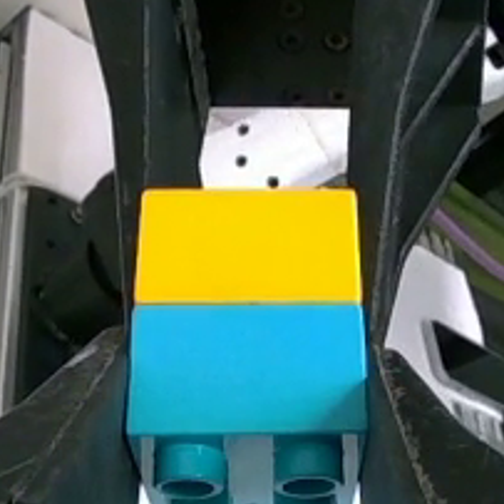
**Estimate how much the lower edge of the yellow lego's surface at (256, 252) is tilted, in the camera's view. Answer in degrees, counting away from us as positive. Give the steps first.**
Normal (right, down, forward): x=-0.01, y=-0.53, z=-0.85
Result: -32

